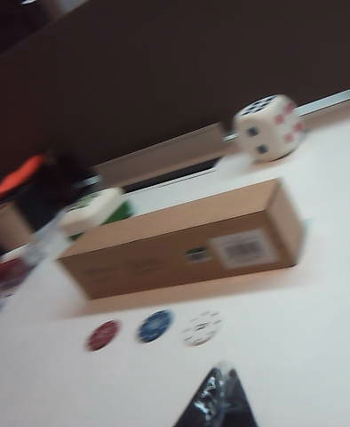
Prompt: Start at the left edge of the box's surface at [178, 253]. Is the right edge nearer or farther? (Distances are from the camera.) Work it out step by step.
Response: Normal (right, down, forward): x=-0.44, y=0.53, z=-0.72
Result: Nearer.

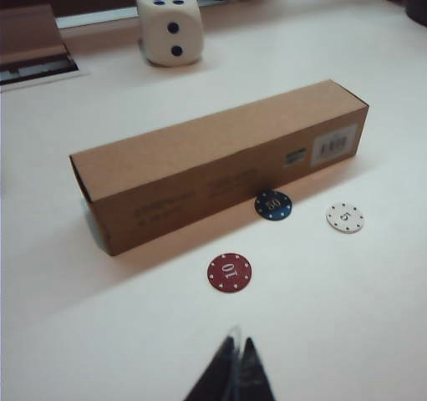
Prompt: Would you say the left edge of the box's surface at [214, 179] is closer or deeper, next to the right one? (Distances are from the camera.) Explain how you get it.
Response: Normal (right, down, forward): x=0.46, y=0.60, z=-0.66
Result: Closer.

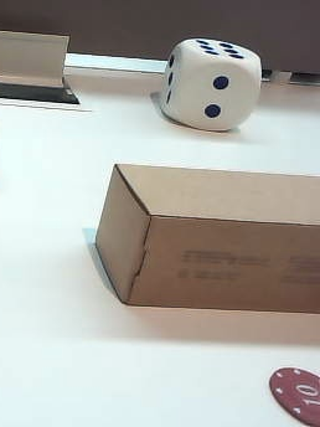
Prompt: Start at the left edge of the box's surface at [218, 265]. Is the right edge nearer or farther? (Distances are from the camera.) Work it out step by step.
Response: Normal (right, down, forward): x=0.36, y=0.51, z=-0.78
Result: Farther.

